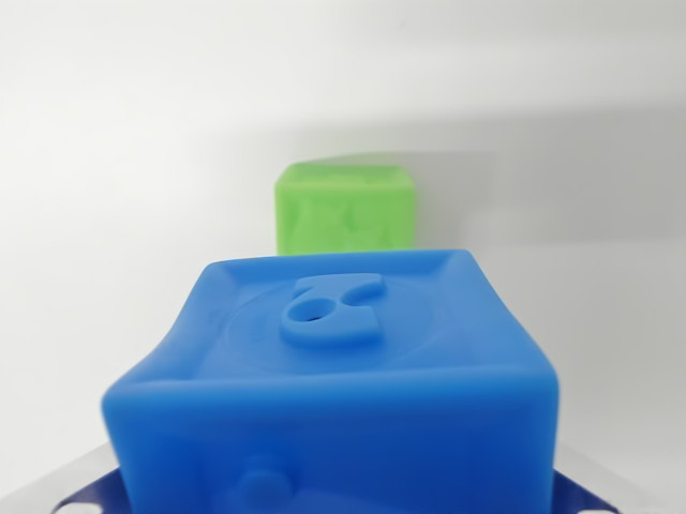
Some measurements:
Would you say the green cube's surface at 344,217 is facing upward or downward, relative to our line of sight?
Downward.

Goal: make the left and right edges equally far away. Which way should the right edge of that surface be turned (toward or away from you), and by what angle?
Turn it away from me by 3°.

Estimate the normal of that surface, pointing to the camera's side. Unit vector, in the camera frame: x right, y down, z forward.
x=-0.05, y=0.26, z=-0.97

